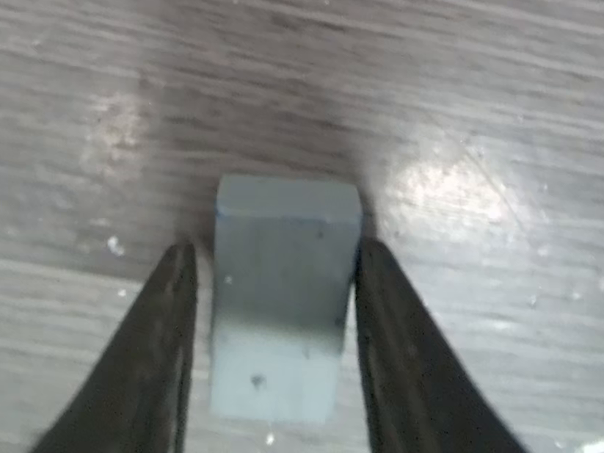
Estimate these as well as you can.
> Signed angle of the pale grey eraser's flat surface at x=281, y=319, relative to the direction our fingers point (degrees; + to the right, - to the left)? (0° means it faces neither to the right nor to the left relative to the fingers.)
0
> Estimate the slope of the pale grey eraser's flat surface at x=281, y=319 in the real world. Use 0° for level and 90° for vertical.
1°
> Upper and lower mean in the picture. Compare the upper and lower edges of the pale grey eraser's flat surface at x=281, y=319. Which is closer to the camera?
upper
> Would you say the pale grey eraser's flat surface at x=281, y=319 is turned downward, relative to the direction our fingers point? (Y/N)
N
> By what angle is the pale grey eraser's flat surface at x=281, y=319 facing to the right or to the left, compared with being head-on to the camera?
1° right
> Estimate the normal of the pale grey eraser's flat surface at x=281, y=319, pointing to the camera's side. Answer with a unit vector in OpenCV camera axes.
[0.05, 0.64, -0.77]
